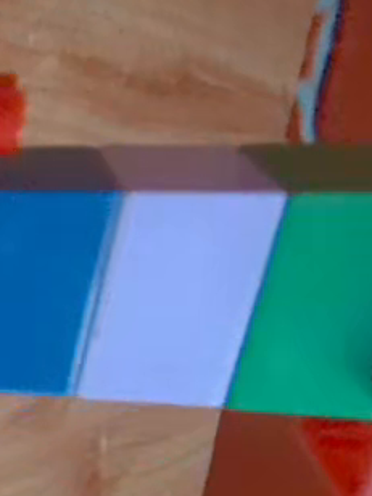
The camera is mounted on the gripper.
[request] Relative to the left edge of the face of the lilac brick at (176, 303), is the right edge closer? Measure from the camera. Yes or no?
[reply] no
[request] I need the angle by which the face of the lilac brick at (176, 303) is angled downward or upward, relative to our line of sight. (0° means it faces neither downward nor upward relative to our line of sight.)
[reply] 21 degrees down
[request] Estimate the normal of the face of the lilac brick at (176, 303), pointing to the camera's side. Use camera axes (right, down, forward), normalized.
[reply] x=0.23, y=0.31, z=-0.92
